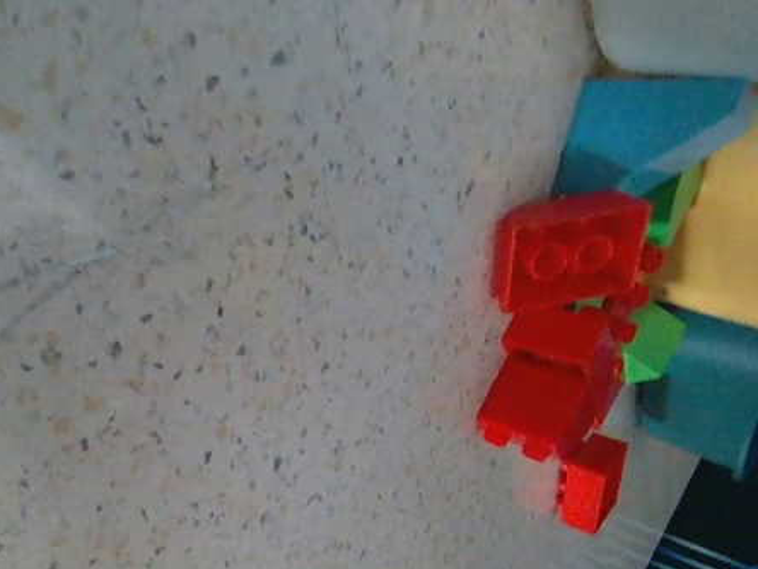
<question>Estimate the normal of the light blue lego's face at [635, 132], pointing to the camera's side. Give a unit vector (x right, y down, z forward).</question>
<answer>x=-0.49, y=-0.01, z=-0.87</answer>
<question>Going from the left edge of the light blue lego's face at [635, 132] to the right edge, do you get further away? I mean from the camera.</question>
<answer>No.</answer>
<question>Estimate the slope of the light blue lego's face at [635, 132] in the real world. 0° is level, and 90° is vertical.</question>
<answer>87°.</answer>
